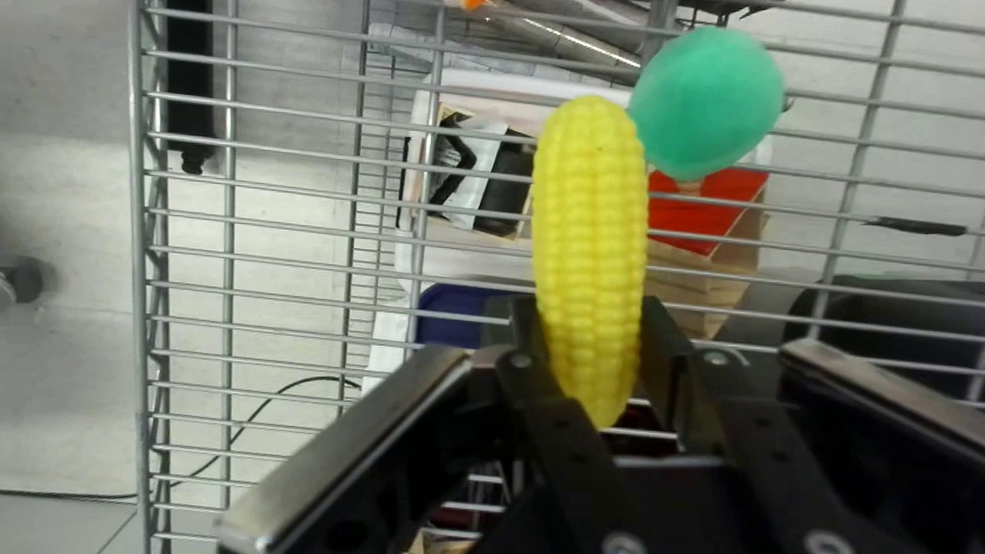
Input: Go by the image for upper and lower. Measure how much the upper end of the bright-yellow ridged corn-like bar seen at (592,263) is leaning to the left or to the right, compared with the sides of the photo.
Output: 1° left
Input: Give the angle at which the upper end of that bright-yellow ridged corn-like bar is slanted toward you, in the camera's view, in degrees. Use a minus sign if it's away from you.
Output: 7
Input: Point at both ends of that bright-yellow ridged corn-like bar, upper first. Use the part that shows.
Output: (589,96) and (594,428)
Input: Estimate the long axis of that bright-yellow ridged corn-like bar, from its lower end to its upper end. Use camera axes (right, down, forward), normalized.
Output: (-0.04, -0.99, -0.13)
